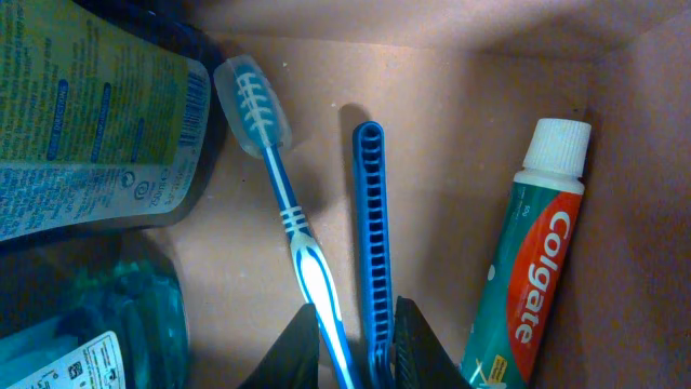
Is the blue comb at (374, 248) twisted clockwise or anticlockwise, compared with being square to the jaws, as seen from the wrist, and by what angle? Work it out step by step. Ends: upper (366, 121); lower (382, 388)
Axis, lower to upper (right, down, forward): x=-0.07, y=-0.99, z=-0.10
Fingers: x=0.00, y=-0.42, z=0.91
Result: anticlockwise by 4 degrees
